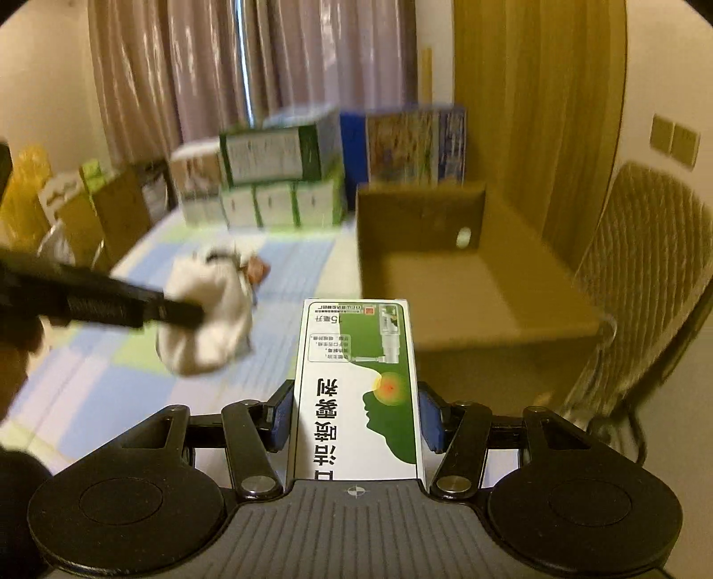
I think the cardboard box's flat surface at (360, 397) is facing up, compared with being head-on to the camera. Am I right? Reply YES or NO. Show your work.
Normal (right, down, forward): [0.02, -0.69, -0.72]
Result: YES
